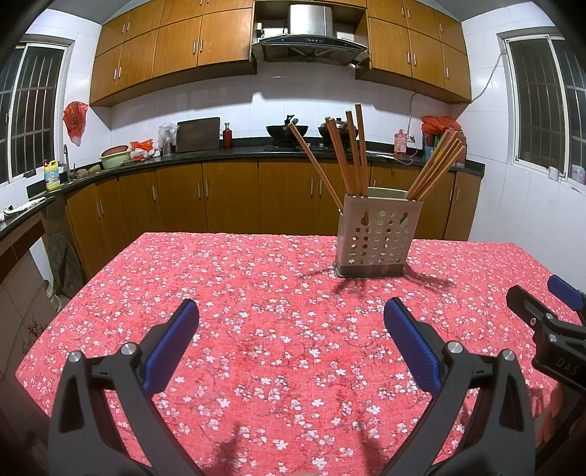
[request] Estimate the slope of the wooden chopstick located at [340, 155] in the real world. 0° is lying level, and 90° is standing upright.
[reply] 56 degrees.
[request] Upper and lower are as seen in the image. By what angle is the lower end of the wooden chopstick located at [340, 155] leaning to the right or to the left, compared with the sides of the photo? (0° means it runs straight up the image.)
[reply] Right by 17 degrees.
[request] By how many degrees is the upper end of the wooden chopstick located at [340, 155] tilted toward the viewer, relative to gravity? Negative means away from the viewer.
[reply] 30
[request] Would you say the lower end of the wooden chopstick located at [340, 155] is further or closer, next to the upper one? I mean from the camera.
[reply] Further.
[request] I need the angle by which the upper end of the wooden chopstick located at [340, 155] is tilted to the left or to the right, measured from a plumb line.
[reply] Left by 19 degrees.
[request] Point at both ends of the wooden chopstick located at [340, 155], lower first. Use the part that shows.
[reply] [351, 195] and [328, 117]
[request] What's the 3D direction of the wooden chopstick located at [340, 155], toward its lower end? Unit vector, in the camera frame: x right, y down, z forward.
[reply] (0.36, 0.58, 0.73)
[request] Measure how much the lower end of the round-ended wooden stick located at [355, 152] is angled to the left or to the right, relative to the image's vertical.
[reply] Right by 9 degrees.
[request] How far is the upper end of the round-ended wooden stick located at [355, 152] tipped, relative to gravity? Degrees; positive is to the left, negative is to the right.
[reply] 12
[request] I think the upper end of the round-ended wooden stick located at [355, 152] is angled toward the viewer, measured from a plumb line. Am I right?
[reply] Yep.
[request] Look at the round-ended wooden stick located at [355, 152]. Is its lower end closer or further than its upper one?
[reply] Further.
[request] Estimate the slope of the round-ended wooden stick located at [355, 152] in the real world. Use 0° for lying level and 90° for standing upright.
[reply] 66 degrees.
